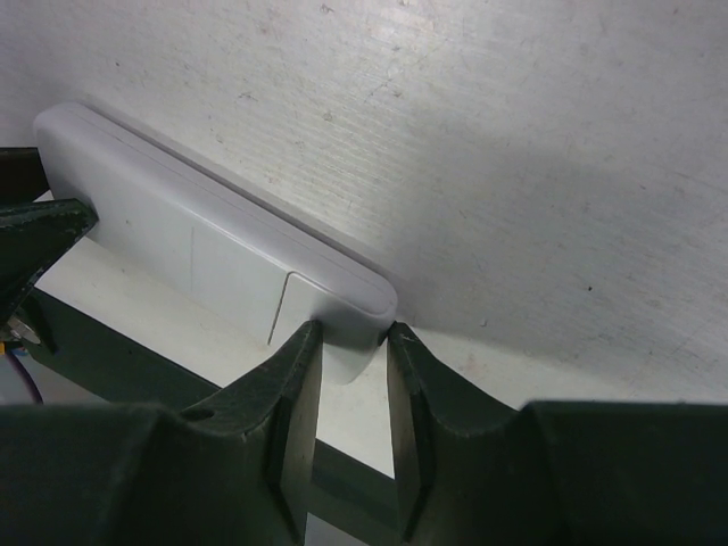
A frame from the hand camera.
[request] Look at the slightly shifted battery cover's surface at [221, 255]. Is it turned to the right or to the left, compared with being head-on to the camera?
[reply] Left
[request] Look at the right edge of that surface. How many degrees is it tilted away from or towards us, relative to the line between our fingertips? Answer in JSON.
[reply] {"direction": "towards", "degrees": 23}
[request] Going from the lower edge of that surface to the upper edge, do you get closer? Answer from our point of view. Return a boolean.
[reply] True
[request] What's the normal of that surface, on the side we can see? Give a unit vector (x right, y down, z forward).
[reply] x=-0.38, y=0.59, z=-0.71
